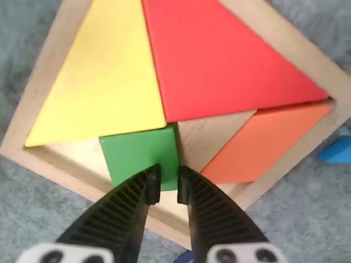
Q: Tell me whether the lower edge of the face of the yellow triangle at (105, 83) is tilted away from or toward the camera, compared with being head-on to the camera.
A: Away from the camera.
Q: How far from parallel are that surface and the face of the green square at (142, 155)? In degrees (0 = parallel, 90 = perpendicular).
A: 2 degrees.
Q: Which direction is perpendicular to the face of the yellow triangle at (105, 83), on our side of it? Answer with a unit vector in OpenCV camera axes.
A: (-0.04, 0.44, -0.90)
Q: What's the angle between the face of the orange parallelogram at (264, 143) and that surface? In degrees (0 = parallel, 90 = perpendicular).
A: 3 degrees.
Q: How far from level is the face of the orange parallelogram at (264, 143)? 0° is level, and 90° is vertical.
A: 4 degrees.
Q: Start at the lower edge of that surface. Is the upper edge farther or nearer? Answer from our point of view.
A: Nearer.
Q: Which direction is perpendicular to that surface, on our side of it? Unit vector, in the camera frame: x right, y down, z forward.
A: (-0.08, 0.46, -0.88)
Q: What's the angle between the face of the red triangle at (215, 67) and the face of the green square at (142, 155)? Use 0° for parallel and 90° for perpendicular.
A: 2 degrees.
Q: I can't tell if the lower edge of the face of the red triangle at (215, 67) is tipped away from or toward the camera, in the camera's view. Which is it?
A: Away from the camera.
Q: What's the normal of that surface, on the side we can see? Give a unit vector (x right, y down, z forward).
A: (-0.08, 0.45, -0.89)
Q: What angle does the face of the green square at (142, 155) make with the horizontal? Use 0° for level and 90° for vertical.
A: 4 degrees.
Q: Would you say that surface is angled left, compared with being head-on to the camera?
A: Yes.
